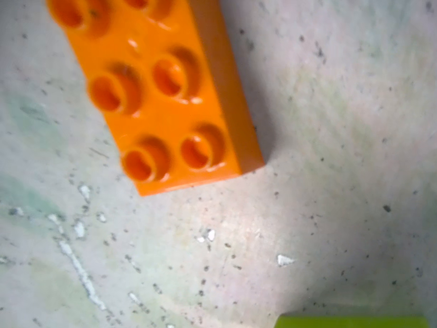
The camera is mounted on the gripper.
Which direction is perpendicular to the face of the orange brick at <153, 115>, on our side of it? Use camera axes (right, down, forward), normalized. (-0.44, 0.21, -0.87)
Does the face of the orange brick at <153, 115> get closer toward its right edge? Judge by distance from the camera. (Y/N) Y
